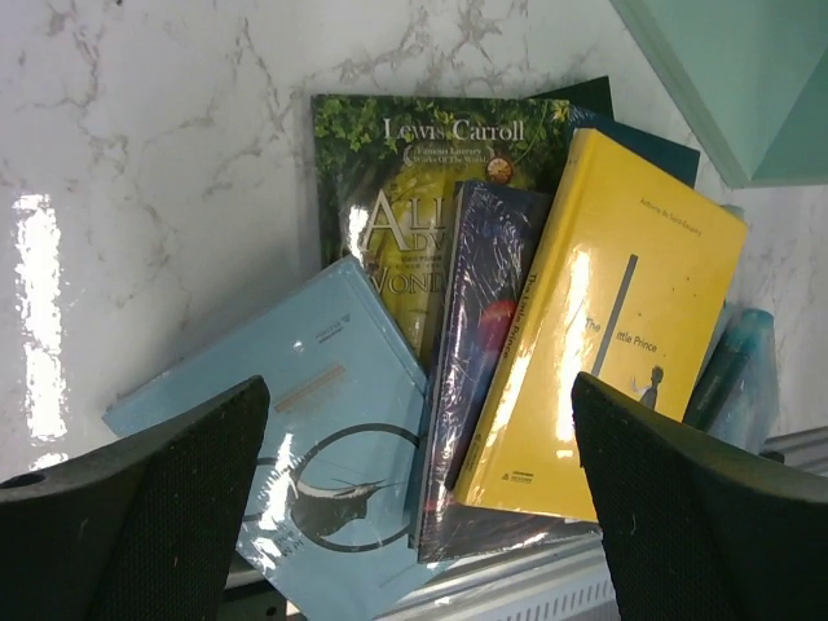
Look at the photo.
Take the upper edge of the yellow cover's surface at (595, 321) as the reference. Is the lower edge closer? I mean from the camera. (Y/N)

N

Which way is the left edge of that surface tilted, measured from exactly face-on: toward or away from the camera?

Toward.

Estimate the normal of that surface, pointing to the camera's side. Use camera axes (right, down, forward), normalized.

(0.39, 0.16, -0.91)

